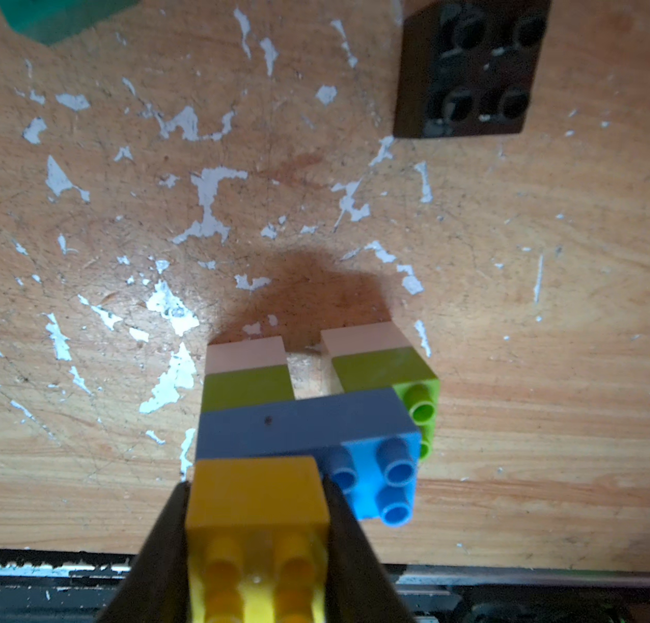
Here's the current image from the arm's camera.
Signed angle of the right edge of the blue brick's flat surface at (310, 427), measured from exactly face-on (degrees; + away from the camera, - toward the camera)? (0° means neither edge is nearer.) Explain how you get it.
Normal (right, down, forward): (-0.01, -0.88, -0.48)
Result: -1
